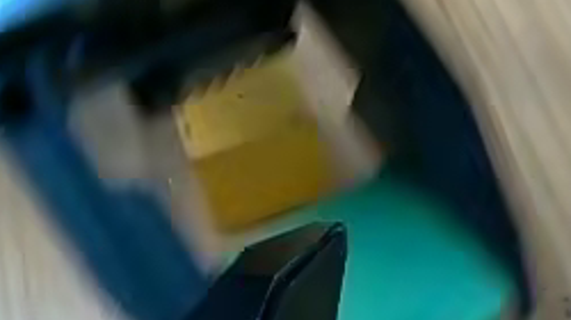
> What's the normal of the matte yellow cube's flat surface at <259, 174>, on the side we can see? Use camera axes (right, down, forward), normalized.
(0.28, 0.65, -0.71)
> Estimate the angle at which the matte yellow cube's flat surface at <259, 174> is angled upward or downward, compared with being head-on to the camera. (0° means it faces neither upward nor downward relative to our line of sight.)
down by 43°
